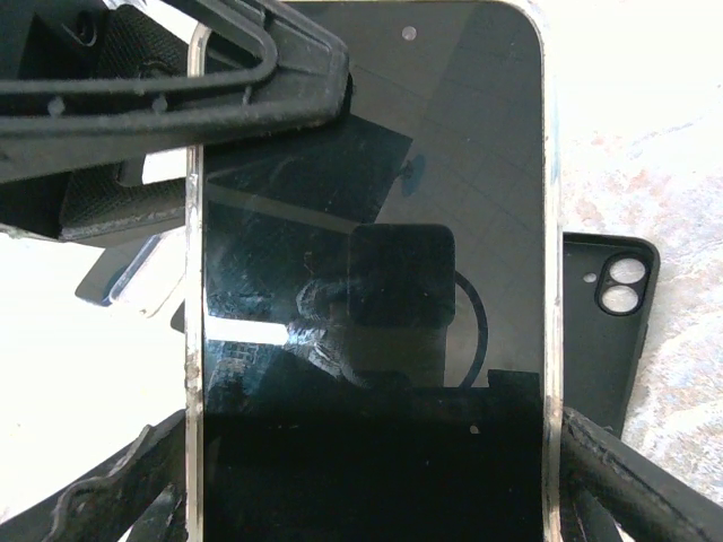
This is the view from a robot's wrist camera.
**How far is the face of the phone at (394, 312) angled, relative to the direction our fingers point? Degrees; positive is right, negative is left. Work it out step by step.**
Normal (right, down, forward): x=-0.05, y=-0.05, z=-1.00
Fingers: x=0.02, y=-0.44, z=0.90
Result: -2

